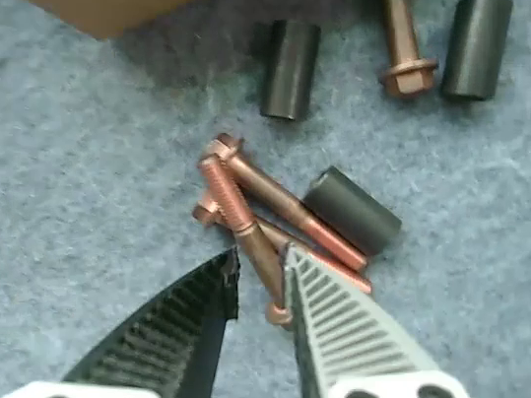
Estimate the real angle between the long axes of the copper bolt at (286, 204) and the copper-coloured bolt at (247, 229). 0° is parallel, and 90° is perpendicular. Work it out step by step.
Ends: left (210, 143); right (364, 267)
Axis, right to left (right, down, forward): [-0.77, -0.63, -0.08]
Other ends: upper (206, 156); lower (289, 304)
Other axis, lower to upper: [-0.45, -0.84, -0.31]
Result: 26 degrees
